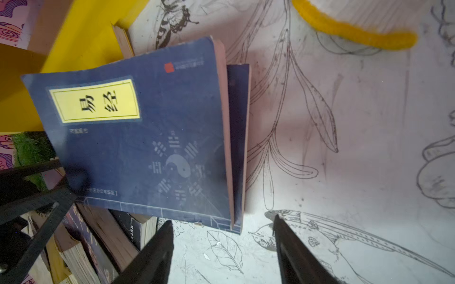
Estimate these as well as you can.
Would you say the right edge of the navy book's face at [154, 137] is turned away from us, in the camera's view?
No
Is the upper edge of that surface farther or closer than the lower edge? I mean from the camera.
Closer
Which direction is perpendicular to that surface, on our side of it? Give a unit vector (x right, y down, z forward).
[-0.28, 0.24, -0.93]
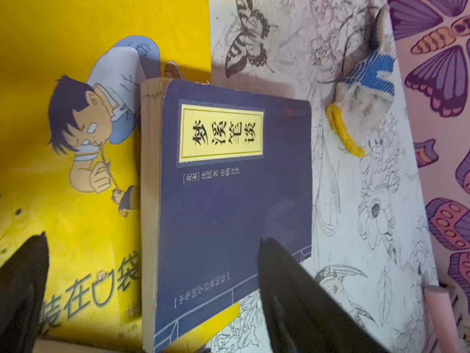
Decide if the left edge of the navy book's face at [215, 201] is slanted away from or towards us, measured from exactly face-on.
Towards us
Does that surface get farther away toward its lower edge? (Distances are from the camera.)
Yes
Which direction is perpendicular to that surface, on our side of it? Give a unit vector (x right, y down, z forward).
[0.82, 0.11, -0.56]
